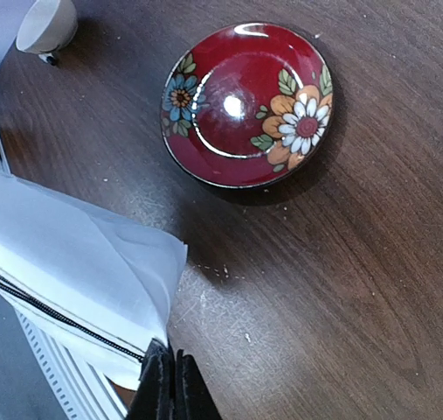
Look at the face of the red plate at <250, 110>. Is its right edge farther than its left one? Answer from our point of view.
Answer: No.
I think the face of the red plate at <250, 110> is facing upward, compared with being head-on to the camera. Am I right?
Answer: Yes.
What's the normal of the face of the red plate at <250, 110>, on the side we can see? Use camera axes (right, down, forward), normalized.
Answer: x=-0.39, y=-0.07, z=-0.92
